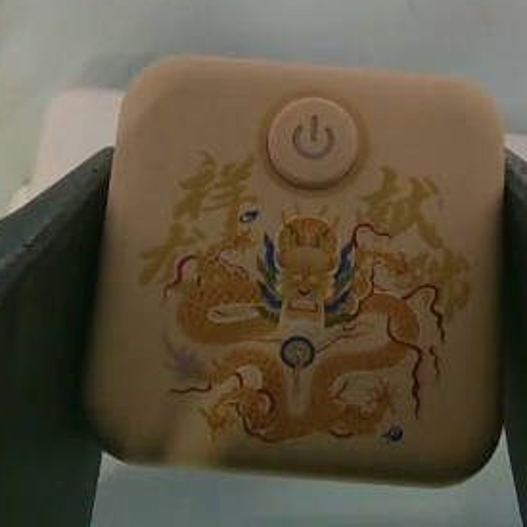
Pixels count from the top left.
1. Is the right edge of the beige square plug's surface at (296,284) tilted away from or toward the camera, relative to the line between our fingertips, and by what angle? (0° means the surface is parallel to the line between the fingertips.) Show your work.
Normal (right, down, forward): x=-0.03, y=-0.06, z=-1.00
Line between the fingertips: x=1.00, y=0.01, z=-0.05
Result: Away from the camera by 1 degree
